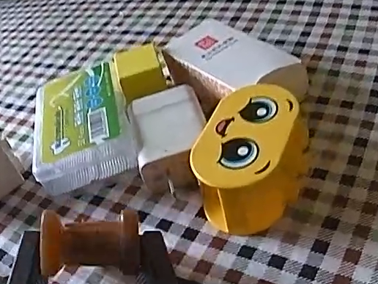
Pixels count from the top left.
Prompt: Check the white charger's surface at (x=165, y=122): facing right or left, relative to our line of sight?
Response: Left.

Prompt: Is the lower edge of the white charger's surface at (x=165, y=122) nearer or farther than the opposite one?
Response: Nearer.

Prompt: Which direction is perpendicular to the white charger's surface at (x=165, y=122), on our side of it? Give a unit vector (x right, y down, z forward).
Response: x=-0.18, y=-0.68, z=-0.71

